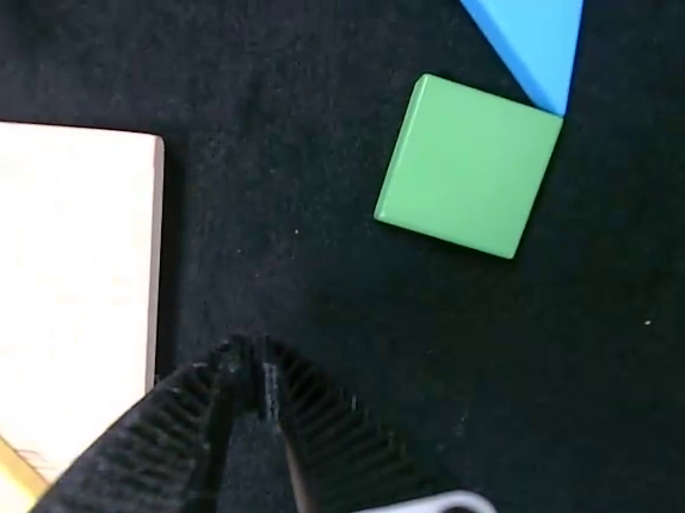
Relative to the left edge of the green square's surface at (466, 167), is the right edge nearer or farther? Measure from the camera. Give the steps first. Normal (right, down, forward): (0.07, 0.12, -0.99)
Result: Farther.
